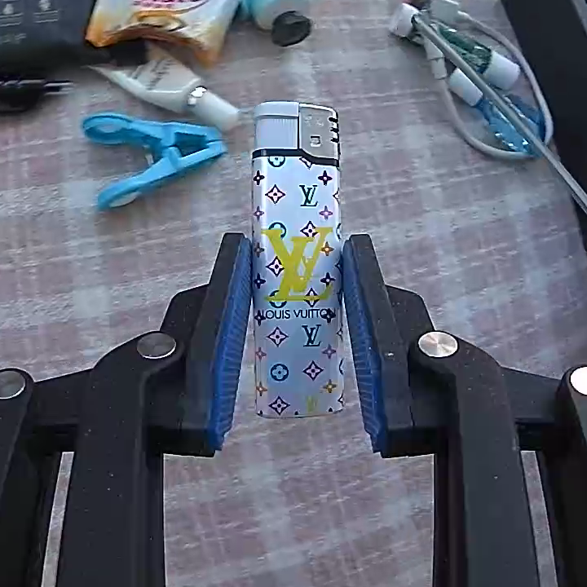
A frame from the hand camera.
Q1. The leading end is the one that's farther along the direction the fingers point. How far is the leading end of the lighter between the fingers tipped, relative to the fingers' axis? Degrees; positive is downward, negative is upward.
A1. -57

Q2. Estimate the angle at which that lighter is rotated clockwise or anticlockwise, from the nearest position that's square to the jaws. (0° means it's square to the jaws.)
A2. 0 degrees.

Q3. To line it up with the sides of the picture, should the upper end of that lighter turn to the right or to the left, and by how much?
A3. 0 degrees.

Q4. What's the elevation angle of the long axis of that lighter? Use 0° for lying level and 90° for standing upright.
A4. 4 degrees.

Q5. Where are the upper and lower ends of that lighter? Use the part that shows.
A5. column 297, row 102 and column 297, row 418

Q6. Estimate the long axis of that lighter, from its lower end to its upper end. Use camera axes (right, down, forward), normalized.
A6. (0.00, -1.00, -0.04)

